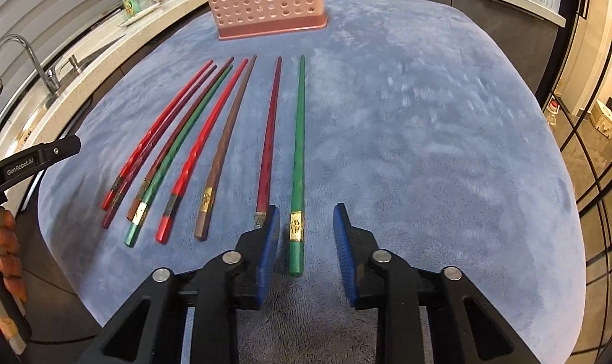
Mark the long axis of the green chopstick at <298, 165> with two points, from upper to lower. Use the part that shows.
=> <302, 55> and <296, 276>
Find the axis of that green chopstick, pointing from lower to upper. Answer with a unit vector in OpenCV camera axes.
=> x=0.01, y=-0.84, z=0.55
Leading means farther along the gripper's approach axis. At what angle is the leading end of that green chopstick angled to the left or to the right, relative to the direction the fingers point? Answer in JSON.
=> {"direction": "none", "degrees": 0}
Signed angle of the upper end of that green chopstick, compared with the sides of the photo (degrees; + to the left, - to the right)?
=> -2
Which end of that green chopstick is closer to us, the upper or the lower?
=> Lower.
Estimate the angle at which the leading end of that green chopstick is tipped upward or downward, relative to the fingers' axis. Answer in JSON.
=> {"direction": "up", "degrees": 35}
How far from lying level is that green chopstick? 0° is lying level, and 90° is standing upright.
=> 2°.
